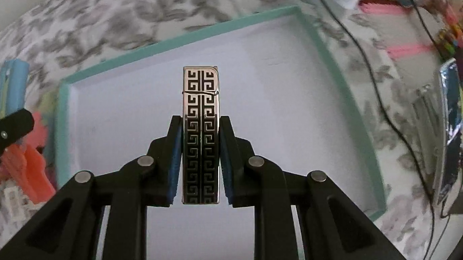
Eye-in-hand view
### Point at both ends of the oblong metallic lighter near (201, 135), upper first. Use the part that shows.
(203, 66) and (199, 204)

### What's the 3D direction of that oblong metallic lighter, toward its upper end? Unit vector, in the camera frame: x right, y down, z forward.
[0.01, -1.00, -0.04]

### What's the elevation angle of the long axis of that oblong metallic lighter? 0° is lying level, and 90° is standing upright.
14°

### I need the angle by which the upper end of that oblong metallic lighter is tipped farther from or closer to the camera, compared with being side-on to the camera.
4° closer

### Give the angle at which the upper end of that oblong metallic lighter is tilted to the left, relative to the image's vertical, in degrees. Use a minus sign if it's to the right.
-2

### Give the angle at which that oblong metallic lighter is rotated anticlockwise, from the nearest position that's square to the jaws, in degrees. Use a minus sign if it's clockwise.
-2

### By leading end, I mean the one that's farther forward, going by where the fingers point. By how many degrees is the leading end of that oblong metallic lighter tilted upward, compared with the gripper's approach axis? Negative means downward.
60

